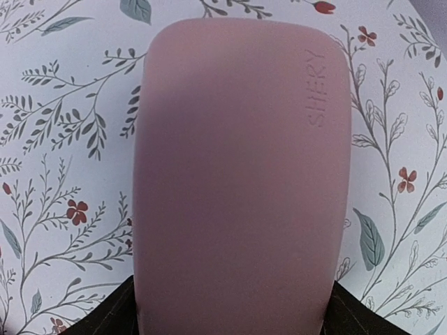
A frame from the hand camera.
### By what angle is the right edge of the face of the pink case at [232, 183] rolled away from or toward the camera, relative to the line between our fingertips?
0°.

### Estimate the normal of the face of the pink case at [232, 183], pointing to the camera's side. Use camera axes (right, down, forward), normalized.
[-0.01, 0.01, -1.00]

